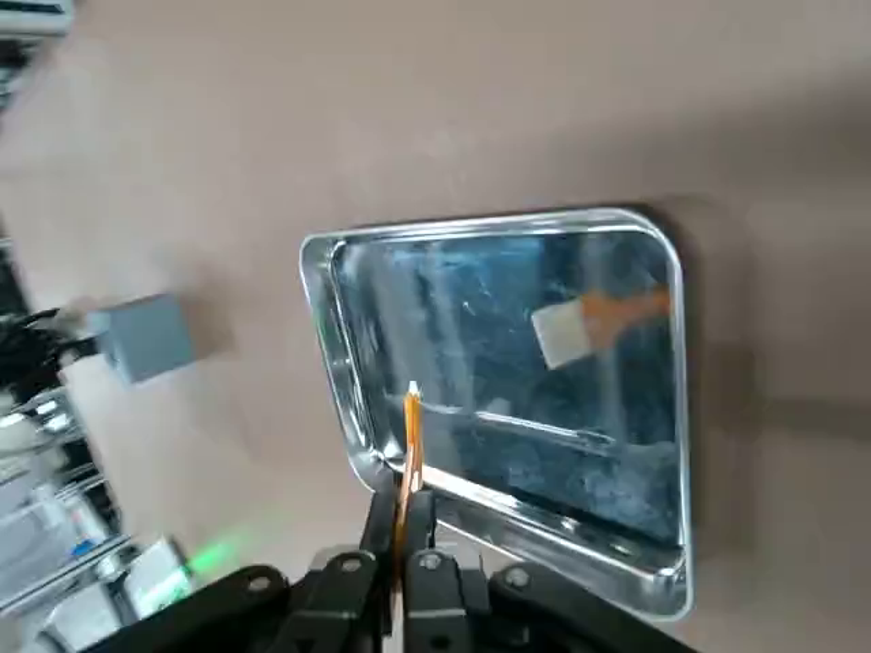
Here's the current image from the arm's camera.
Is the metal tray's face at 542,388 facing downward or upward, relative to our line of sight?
Down.
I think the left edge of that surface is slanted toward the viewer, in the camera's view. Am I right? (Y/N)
N
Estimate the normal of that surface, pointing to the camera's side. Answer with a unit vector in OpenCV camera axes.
(-0.68, 0.32, -0.66)
